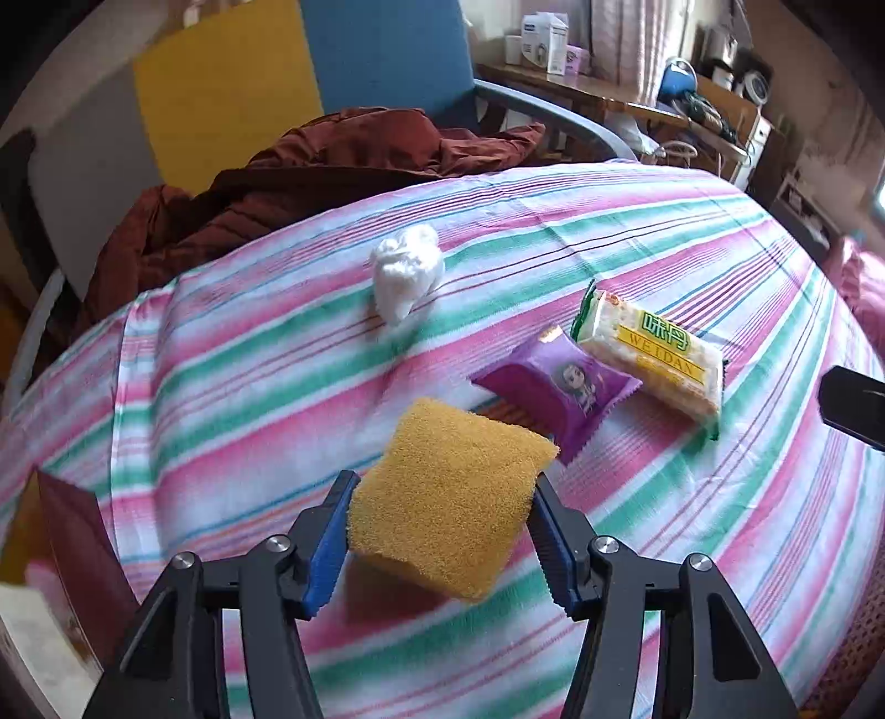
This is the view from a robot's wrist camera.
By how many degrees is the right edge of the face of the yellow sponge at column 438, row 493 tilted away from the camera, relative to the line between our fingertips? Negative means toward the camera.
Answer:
0
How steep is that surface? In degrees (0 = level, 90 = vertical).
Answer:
3°
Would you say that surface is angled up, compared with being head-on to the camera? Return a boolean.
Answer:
true
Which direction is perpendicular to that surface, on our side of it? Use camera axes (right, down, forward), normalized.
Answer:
x=0.01, y=-0.60, z=-0.80
